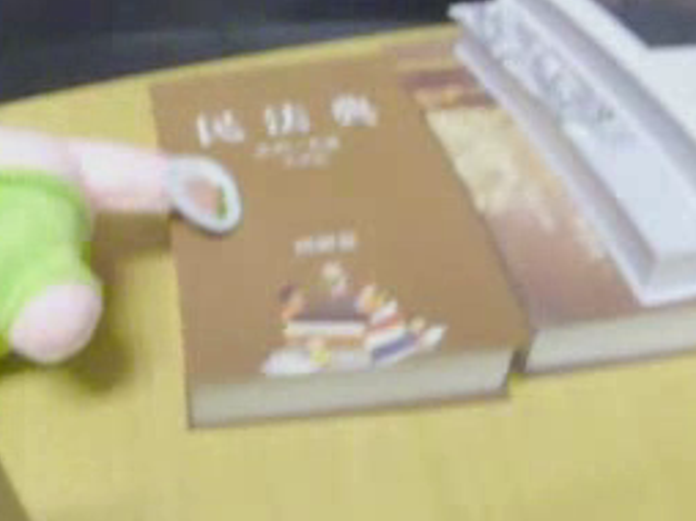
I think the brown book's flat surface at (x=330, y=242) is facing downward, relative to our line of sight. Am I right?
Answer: No
